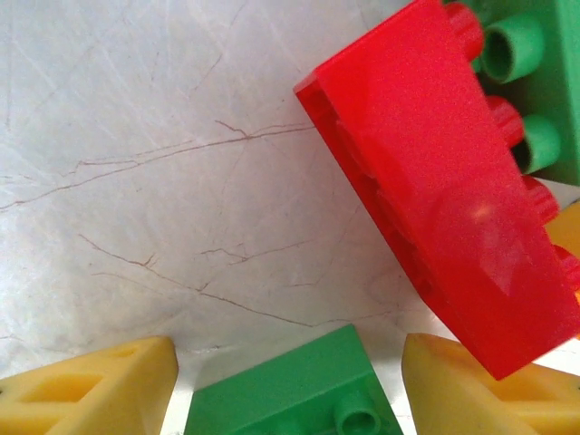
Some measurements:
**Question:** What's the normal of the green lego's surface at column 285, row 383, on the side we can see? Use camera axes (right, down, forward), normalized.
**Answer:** [-0.40, -0.85, -0.35]

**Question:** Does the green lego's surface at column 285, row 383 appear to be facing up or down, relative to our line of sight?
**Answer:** Up.

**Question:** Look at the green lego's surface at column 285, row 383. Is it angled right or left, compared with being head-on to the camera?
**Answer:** Left.

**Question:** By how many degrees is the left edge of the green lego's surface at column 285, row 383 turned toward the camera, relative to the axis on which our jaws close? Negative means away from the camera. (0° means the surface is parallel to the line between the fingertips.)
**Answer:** -23

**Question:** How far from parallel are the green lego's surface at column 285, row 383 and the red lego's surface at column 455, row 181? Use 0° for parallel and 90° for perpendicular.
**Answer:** 86°.

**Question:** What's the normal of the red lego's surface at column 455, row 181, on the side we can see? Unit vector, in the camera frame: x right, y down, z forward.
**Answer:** [0.07, 0.29, -0.96]

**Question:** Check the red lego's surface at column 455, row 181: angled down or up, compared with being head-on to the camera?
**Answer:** Down.

